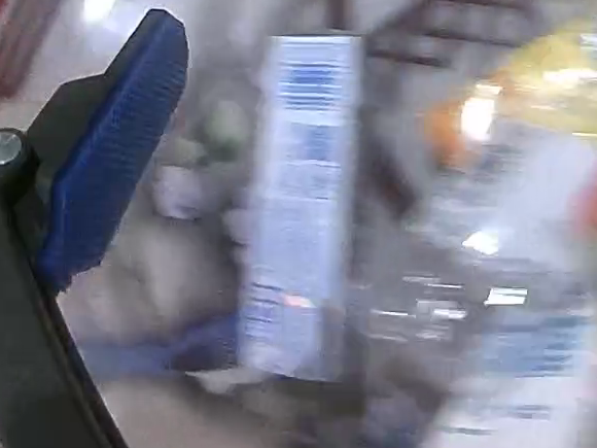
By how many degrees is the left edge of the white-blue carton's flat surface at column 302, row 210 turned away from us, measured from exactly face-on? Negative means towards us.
21
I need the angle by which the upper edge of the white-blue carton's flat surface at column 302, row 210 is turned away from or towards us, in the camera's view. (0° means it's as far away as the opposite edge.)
9 degrees away
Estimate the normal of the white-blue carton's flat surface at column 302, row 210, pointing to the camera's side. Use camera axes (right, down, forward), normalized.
x=-0.36, y=-0.13, z=-0.92
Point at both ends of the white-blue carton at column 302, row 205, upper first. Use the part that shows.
column 319, row 29 and column 289, row 378
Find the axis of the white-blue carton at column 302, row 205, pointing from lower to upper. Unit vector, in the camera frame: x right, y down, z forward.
x=0.10, y=-0.99, z=0.10
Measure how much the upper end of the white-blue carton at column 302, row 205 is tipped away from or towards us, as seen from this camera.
8 degrees away
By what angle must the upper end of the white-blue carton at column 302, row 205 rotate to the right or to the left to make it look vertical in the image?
turn it 5 degrees left
